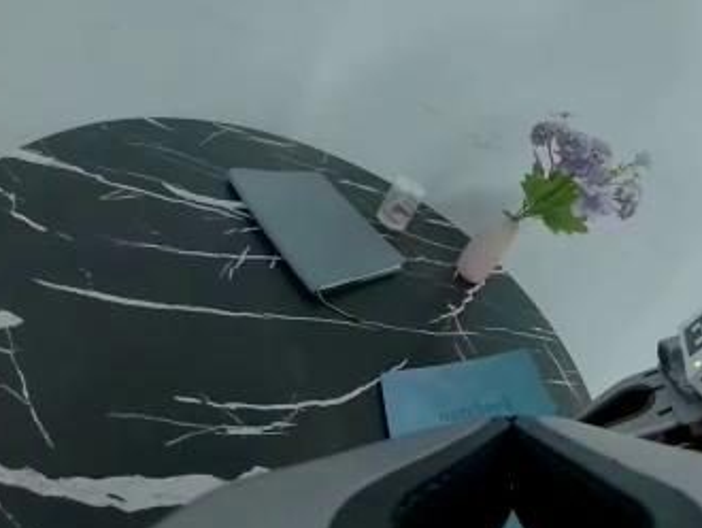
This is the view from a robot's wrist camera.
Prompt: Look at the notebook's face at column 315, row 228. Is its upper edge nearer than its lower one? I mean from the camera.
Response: No.

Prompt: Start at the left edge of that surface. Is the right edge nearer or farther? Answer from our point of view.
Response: Farther.

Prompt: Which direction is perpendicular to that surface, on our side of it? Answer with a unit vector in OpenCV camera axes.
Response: x=0.35, y=-0.74, z=-0.58

